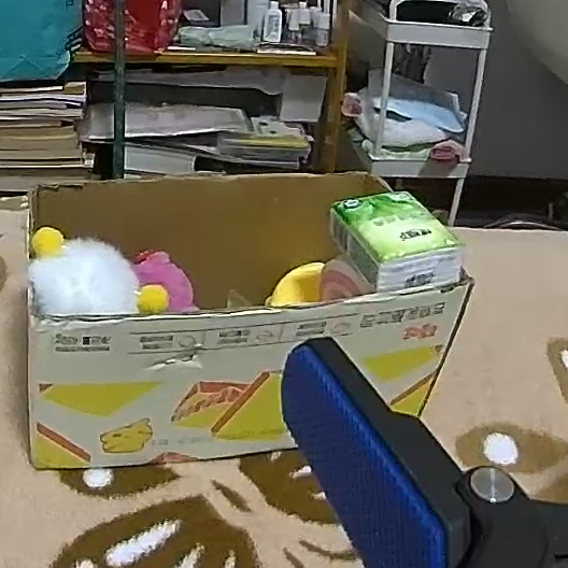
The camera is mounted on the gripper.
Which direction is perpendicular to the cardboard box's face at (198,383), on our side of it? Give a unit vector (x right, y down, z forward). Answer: [0.34, 0.59, -0.73]
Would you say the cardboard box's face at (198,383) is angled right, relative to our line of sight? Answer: yep
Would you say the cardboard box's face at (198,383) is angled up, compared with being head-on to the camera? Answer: nope
